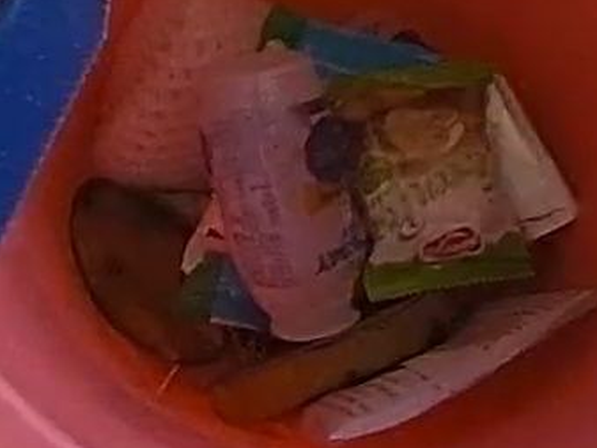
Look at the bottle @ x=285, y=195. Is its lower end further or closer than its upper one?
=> further
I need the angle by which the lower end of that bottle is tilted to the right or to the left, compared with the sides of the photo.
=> right by 14 deg
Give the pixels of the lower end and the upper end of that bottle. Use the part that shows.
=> x=323, y=339 and x=252, y=50
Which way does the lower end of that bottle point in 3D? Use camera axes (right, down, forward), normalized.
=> x=0.20, y=0.92, z=0.34
